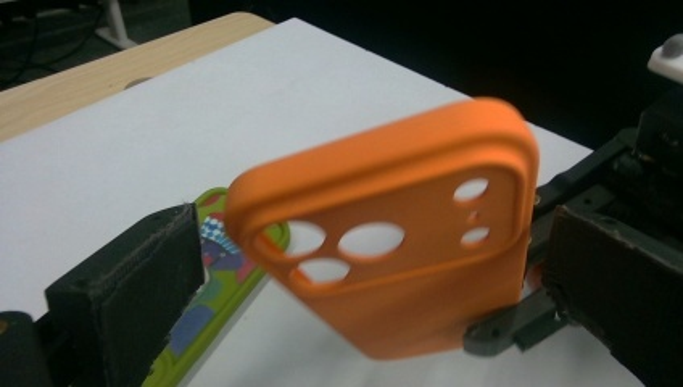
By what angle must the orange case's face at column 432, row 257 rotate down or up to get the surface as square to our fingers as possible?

turn it 33 degrees up

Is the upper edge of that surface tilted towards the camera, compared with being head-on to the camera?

yes

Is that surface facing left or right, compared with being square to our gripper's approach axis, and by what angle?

8 degrees right

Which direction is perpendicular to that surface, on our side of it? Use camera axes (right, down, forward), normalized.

(0.12, 0.77, -0.63)

